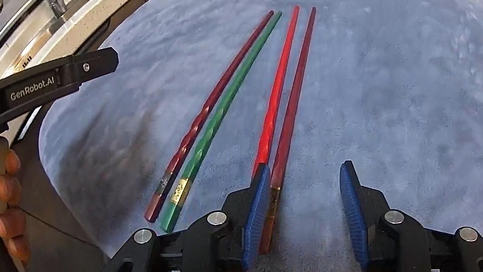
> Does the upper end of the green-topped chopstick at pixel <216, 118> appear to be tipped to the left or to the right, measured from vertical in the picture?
right
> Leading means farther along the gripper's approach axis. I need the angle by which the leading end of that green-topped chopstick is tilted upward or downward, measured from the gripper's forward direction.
37 degrees up
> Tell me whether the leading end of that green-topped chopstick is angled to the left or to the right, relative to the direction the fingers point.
right
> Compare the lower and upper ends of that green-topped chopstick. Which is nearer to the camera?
lower
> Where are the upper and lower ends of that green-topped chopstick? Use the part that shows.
<280, 11> and <164, 231>
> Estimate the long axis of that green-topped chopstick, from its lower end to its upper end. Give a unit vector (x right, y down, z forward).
x=0.37, y=-0.82, z=0.43
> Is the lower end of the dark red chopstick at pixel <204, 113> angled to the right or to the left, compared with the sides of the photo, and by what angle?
31 degrees left
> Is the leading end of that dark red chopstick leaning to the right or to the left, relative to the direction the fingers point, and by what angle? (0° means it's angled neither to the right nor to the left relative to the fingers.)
20 degrees right
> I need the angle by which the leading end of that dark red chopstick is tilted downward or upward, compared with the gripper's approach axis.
38 degrees up
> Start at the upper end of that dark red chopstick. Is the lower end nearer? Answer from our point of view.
yes
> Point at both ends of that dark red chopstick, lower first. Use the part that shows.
<148, 221> and <272, 11>
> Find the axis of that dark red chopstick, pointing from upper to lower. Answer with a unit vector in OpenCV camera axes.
x=-0.40, y=0.82, z=-0.41
